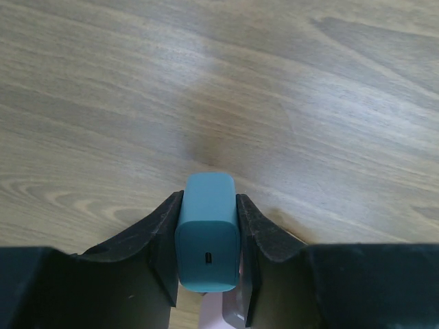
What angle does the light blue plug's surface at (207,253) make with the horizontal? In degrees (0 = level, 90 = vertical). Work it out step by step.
Normal (right, down, forward): [-0.01, 0.30, -0.95]
Up: [-0.02, 0.39, -0.92]
Result: 6°
